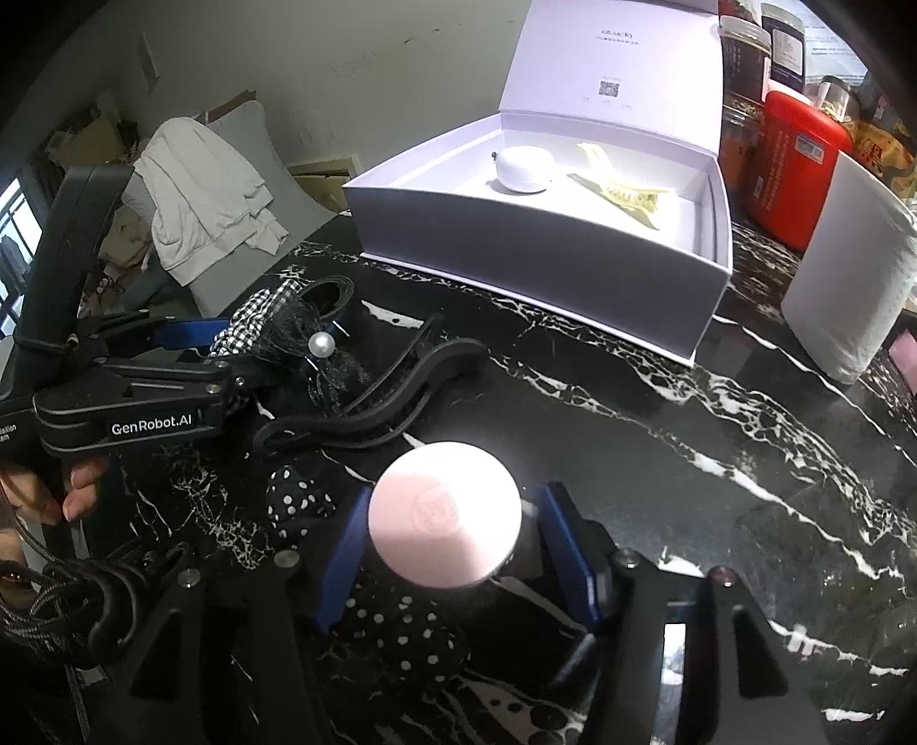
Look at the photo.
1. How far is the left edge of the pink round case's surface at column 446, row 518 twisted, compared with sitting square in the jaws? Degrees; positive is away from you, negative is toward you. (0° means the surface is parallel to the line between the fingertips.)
8
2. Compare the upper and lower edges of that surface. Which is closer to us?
the lower edge
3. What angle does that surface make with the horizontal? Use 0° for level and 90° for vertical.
0 degrees
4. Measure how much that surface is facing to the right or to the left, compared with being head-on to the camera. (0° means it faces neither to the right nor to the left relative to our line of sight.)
9 degrees to the left
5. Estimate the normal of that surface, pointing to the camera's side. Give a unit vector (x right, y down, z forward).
x=-0.13, y=-0.60, z=-0.79
